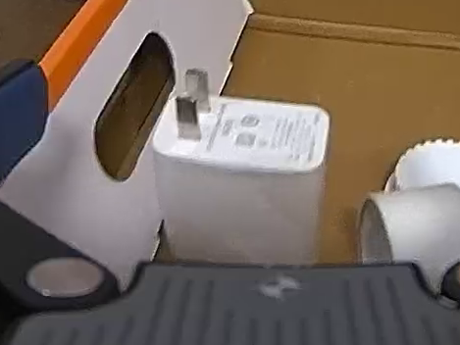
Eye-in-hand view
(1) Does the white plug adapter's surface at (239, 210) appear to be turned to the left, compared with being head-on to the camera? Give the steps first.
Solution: Normal (right, down, forward): (-0.19, 0.71, -0.68)
Result: Yep.
